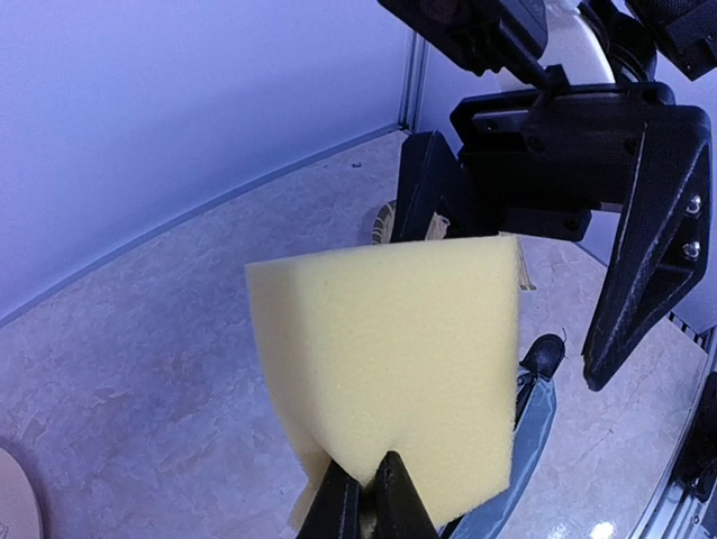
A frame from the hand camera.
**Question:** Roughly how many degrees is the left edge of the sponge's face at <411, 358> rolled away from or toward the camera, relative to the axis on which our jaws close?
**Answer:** toward the camera by 30°

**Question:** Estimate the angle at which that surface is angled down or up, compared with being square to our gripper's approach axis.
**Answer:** up by 24°

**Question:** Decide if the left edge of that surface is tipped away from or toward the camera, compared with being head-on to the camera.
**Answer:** toward the camera

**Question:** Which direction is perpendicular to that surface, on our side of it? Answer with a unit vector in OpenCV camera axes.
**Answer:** x=0.48, y=0.02, z=-0.88

